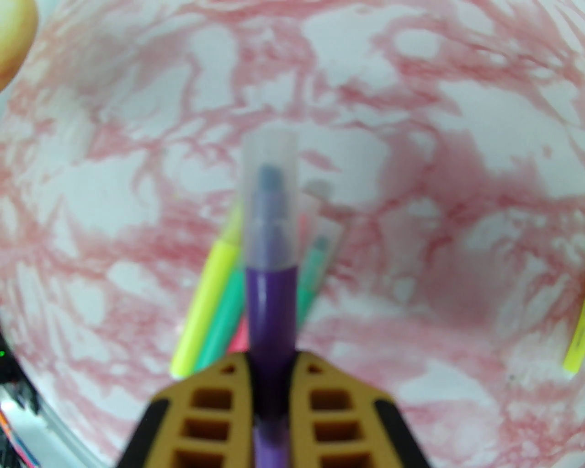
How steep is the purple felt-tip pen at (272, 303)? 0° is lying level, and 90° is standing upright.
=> 9 degrees.
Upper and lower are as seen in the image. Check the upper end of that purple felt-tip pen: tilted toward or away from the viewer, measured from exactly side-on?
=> Toward.
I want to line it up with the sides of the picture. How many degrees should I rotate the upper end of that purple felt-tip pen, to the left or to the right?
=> 0 degrees.
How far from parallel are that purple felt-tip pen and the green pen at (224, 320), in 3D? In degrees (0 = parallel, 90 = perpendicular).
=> 22 degrees.
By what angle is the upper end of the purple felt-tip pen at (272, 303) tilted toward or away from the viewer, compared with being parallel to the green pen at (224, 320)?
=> Toward by 5 degrees.
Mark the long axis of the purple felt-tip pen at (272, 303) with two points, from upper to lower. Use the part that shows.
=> (270, 129) and (273, 467)
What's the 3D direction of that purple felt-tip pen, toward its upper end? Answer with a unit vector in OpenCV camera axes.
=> x=0.00, y=-0.99, z=-0.13
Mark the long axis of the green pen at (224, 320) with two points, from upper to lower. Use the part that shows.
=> (246, 263) and (203, 377)
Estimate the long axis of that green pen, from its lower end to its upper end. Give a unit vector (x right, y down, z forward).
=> x=0.37, y=-0.93, z=-0.05
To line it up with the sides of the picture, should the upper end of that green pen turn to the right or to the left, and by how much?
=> Turn it left by 21 degrees.
